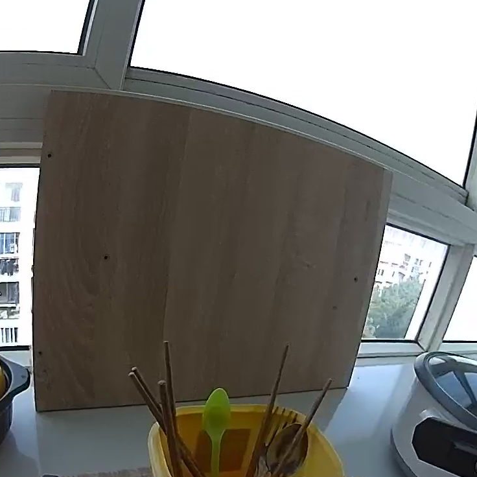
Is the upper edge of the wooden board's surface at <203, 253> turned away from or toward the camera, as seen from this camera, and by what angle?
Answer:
Toward the camera by 9°.
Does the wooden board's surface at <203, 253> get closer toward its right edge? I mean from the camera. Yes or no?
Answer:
No.
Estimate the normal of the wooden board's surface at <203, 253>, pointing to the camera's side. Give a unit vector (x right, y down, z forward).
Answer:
x=0.47, y=0.11, z=-0.87
